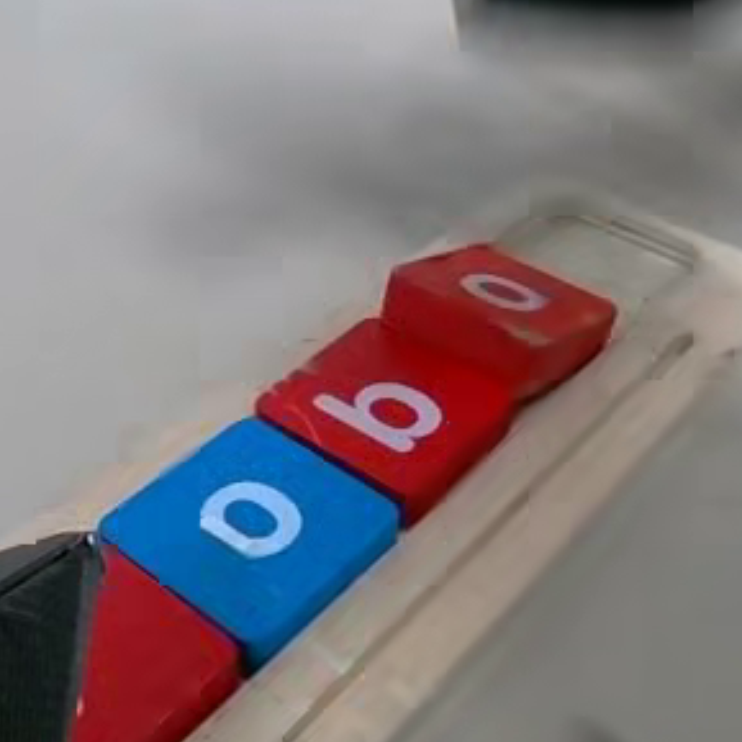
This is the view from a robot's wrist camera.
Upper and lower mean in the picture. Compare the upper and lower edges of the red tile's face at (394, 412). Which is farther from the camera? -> upper
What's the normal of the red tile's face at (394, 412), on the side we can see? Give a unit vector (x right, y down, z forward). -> [0.07, -0.78, -0.62]
